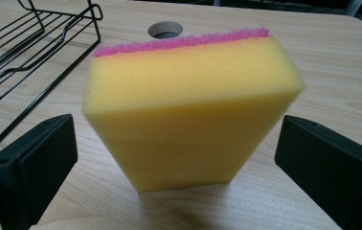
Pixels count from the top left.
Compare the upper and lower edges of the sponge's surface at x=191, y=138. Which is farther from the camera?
The lower edge
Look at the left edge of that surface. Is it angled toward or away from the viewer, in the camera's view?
Toward the viewer
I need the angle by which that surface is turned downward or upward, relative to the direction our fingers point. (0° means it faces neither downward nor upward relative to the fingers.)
39 degrees downward
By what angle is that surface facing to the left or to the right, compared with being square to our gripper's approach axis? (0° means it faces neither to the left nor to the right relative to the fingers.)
6 degrees to the right
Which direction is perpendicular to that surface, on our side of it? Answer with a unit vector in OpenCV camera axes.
(0.14, 0.83, -0.53)
